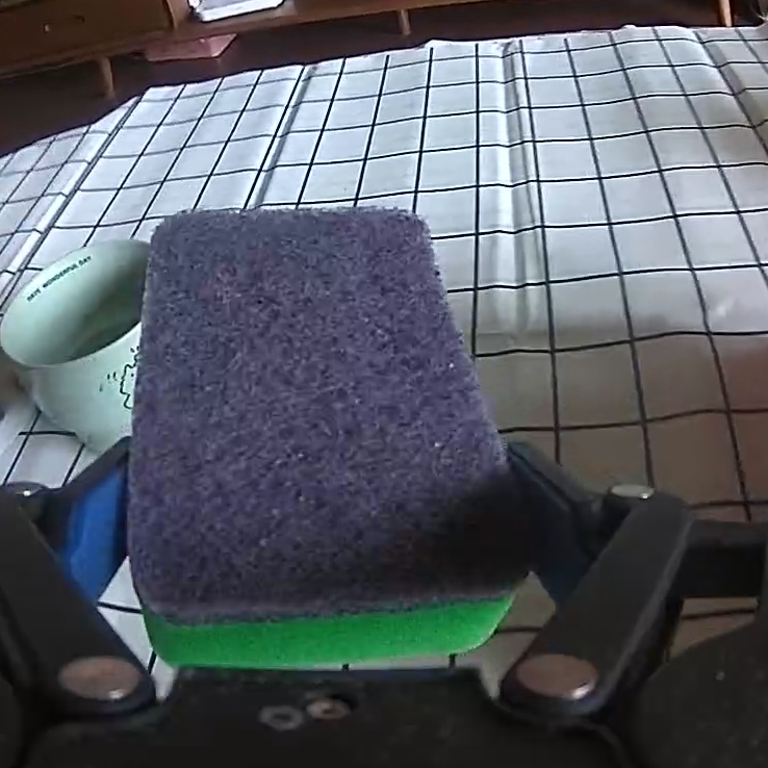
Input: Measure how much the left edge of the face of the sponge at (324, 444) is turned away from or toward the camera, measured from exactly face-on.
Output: 4° toward the camera.
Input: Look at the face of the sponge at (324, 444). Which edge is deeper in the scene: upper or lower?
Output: The upper edge.
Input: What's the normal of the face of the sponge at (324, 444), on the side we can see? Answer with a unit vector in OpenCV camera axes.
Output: x=0.11, y=-0.60, z=-0.79
